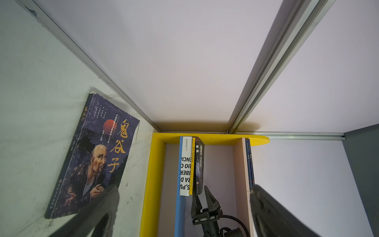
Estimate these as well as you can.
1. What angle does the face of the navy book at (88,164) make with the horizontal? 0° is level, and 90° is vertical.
1 degree
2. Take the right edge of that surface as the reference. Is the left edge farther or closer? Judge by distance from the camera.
Closer
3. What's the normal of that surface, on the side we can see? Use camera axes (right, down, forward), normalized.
x=0.99, y=0.00, z=-0.14
